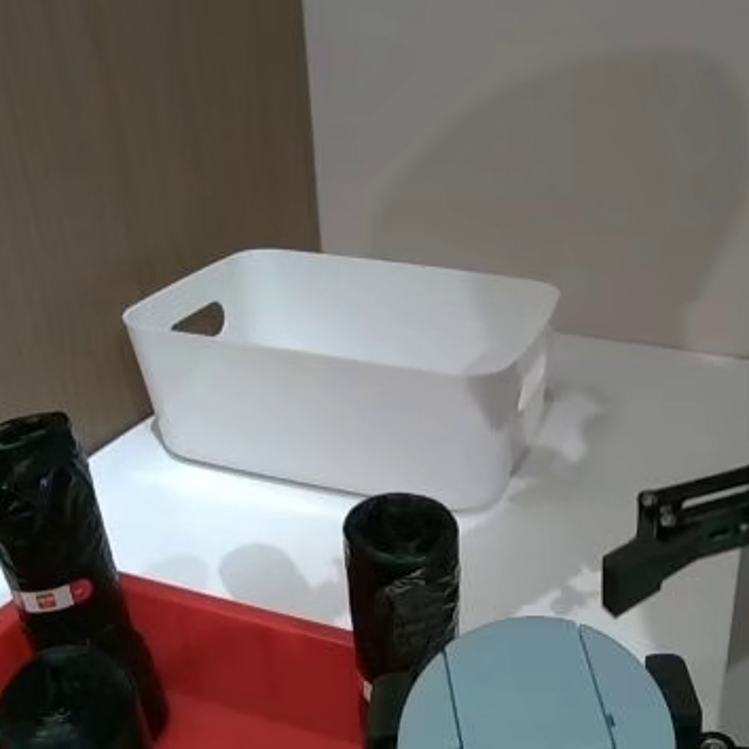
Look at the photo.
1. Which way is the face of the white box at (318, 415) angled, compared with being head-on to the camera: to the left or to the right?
left
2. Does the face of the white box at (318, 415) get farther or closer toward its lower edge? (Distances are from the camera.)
farther
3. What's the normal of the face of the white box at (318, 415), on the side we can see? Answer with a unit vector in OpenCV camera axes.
x=-0.40, y=0.46, z=-0.79
